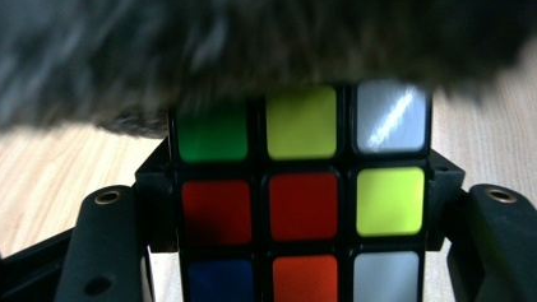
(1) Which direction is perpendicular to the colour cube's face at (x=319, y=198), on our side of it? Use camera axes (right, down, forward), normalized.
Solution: x=-0.04, y=0.14, z=-0.99
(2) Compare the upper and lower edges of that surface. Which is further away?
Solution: lower
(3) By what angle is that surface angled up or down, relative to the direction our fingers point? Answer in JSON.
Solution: {"direction": "up", "degrees": 10}
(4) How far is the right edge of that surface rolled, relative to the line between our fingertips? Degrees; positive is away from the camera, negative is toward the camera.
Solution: -2
